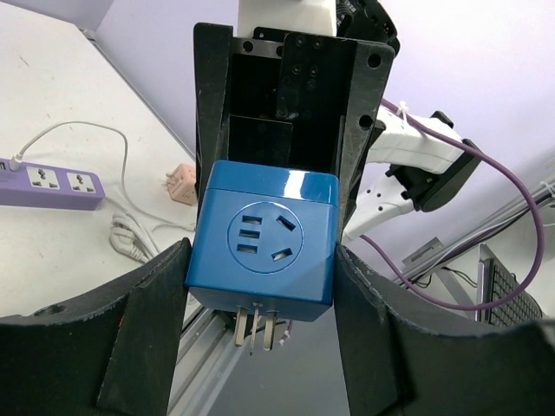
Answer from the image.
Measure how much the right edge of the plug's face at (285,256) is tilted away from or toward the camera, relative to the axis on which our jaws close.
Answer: Away by 1°
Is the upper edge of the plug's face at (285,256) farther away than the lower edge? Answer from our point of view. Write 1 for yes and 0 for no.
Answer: 1
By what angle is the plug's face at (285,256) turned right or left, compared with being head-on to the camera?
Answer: Right by 3°
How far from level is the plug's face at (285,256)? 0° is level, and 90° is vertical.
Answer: 52°
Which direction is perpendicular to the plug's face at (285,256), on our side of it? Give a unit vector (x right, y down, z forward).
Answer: (0.03, -0.44, -0.90)
